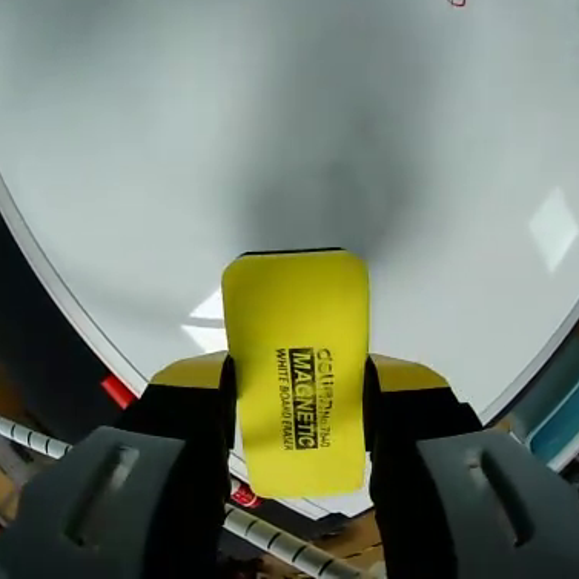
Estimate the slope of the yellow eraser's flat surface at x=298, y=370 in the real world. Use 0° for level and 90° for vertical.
7 degrees
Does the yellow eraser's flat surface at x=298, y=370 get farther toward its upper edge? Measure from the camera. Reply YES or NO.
NO
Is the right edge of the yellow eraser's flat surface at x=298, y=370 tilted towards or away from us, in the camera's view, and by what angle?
towards by 1 degree
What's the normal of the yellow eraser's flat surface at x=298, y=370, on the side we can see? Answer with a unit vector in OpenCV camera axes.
(-0.04, 0.16, -0.99)
